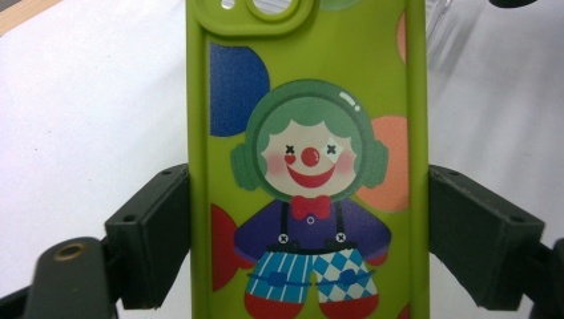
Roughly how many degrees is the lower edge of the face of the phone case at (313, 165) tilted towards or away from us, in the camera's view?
away from us by 1 deg

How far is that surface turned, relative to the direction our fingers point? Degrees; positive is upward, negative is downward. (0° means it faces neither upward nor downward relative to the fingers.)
17

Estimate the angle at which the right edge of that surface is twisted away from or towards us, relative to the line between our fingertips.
0 deg

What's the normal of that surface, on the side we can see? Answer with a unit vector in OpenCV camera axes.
x=0.00, y=0.00, z=-1.00

